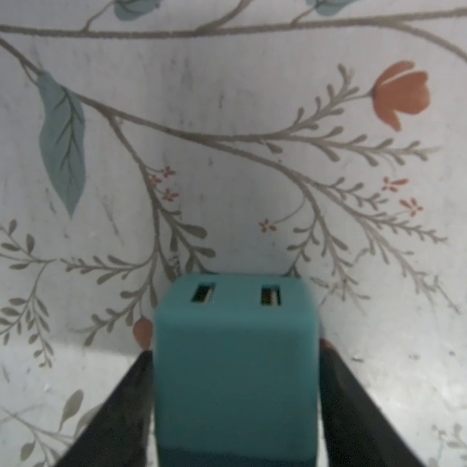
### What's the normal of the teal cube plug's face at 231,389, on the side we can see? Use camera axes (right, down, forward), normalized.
(-0.09, 0.16, -0.98)

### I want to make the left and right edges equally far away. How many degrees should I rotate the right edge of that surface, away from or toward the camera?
turn it 6 degrees away from the camera

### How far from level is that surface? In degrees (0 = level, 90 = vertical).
7 degrees

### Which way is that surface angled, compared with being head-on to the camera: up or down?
down

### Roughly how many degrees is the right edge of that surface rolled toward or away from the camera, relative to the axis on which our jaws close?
5 degrees toward

